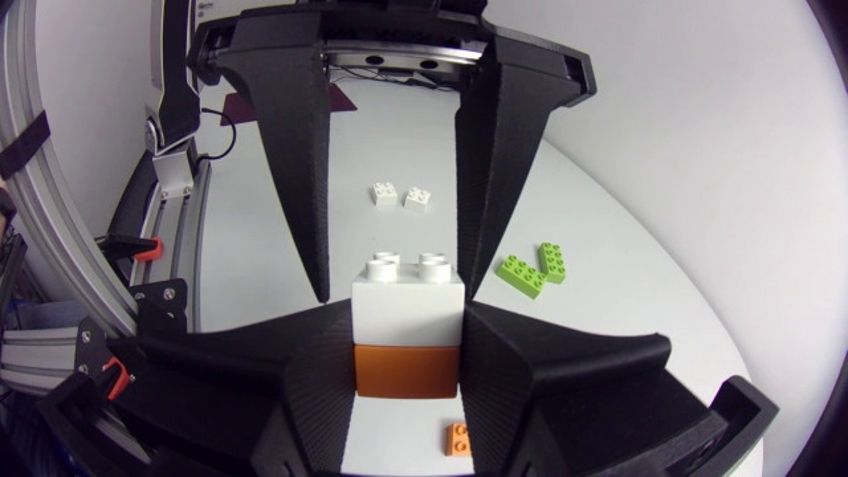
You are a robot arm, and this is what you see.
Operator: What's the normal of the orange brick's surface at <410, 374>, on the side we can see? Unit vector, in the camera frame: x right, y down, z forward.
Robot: [0.04, 0.14, -0.99]
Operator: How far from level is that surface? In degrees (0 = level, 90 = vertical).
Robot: 54 degrees.
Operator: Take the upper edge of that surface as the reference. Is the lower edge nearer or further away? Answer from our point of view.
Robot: Further away.
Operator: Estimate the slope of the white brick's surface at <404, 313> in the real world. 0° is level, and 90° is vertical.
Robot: 50 degrees.
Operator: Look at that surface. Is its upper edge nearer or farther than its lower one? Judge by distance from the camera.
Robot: Nearer.
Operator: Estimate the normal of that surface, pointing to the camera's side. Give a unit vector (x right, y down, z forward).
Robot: [0.05, 0.07, -1.00]
